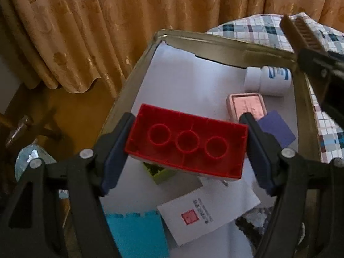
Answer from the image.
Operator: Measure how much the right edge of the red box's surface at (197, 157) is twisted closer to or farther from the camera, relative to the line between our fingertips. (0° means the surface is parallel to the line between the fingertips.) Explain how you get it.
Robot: Normal (right, down, forward): x=-0.10, y=-0.25, z=-0.96
Line between the fingertips: x=1.00, y=0.01, z=-0.06
Result: Closer to the camera by 3°.
